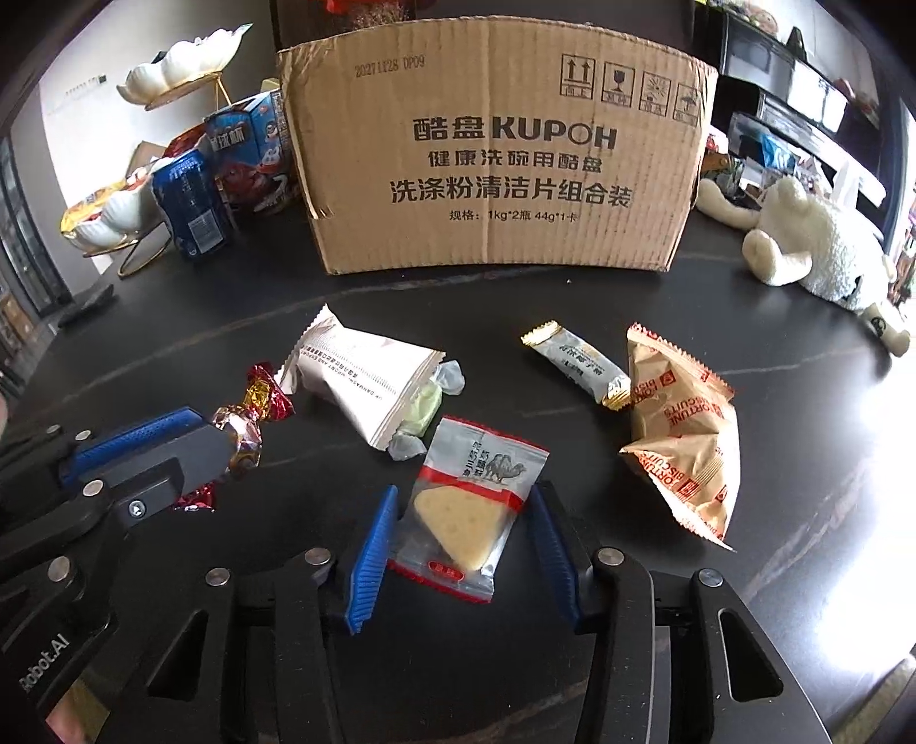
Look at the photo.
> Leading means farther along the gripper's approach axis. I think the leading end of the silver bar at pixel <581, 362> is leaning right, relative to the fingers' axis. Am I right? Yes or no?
No.
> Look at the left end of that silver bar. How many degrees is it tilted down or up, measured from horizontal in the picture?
39 degrees up.
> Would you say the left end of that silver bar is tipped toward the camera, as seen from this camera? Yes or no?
No.
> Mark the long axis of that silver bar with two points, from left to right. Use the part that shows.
<532, 323> and <629, 402>
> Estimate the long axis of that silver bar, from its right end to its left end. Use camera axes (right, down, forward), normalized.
x=-0.56, y=-0.58, z=0.59
